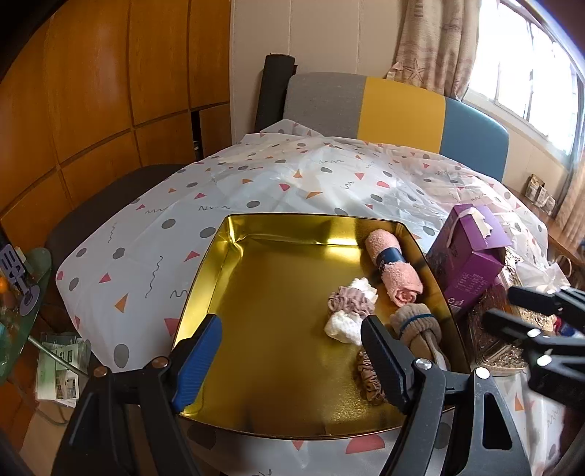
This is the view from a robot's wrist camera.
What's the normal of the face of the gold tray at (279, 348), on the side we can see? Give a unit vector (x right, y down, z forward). (0.02, -0.79, -0.61)
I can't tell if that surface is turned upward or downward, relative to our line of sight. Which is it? Up
